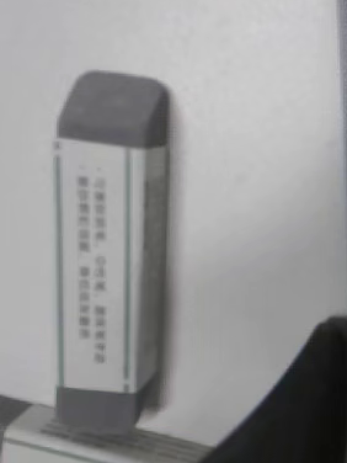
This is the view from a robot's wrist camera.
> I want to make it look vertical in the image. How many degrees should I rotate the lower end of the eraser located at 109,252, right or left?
turn it right by 1 degree
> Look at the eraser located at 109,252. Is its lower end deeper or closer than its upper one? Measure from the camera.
deeper
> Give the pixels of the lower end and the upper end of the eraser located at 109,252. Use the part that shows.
107,434 and 110,73
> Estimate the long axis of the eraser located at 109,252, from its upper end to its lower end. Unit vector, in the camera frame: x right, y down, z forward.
(-0.03, 0.98, 0.21)
